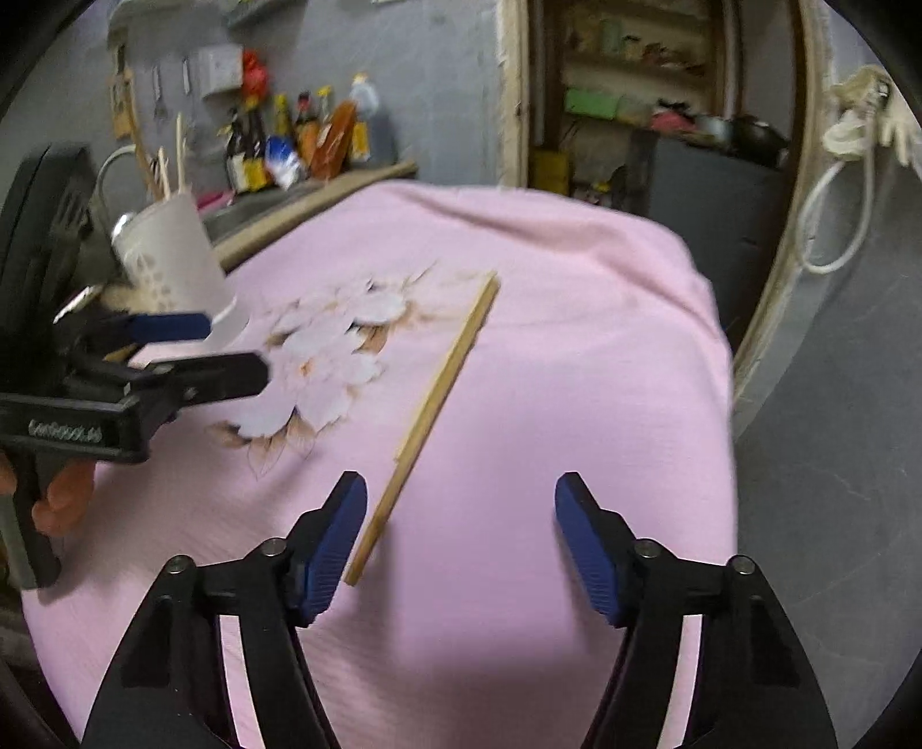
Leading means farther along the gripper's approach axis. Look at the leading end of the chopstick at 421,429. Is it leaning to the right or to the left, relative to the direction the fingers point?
To the right
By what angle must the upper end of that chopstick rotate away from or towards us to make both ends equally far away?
Turn it 41 deg towards us
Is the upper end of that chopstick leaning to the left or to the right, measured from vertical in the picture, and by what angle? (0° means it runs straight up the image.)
26 deg to the right
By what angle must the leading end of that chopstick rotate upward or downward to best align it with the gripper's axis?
Turn it 32 deg downward
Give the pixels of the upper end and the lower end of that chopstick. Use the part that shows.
497,274 and 348,584
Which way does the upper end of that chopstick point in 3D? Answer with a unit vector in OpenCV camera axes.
(0.30, -0.67, 0.68)
